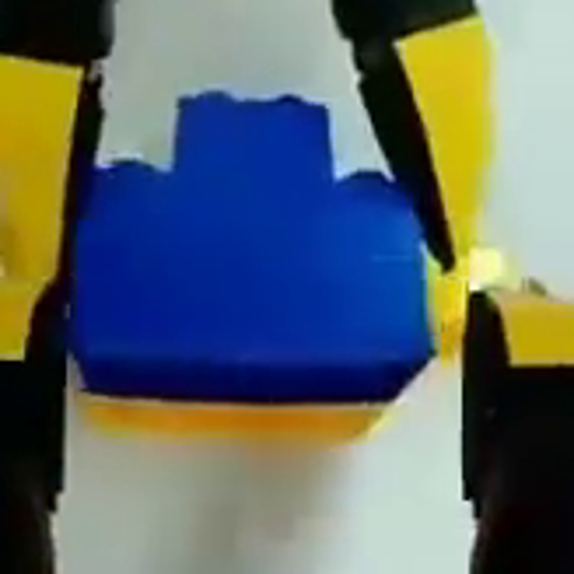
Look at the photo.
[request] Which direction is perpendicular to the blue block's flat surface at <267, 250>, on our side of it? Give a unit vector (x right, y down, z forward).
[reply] (0.06, -0.42, -0.91)
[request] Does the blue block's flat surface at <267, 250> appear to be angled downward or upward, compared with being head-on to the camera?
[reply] Up.
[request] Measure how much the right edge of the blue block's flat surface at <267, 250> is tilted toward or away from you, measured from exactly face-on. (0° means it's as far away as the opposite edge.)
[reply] Away by 3°.
